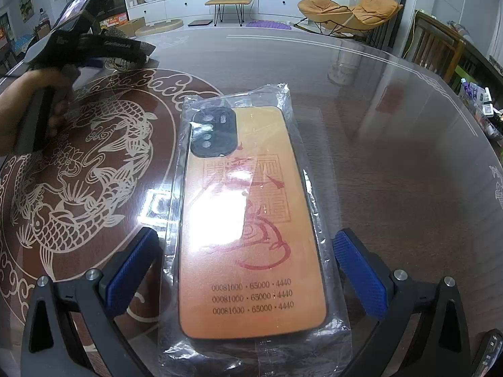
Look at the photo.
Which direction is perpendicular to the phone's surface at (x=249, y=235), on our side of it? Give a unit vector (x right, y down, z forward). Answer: (-0.01, -0.51, -0.86)
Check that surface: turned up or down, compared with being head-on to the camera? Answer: Up.
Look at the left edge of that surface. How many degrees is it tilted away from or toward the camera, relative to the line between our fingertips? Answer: Away by 2°.
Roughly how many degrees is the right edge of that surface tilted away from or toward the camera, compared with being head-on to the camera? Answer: Toward by 1°.
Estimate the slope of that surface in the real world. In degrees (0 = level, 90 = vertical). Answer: 2°.
